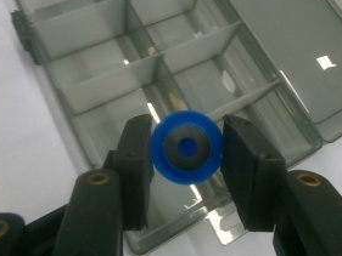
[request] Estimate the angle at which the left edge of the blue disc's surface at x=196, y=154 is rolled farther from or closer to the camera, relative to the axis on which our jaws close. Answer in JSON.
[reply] {"direction": "farther", "degrees": 2}
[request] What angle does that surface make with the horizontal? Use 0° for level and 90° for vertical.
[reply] 20°
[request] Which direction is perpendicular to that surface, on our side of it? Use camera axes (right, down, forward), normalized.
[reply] [0.01, 0.05, -1.00]
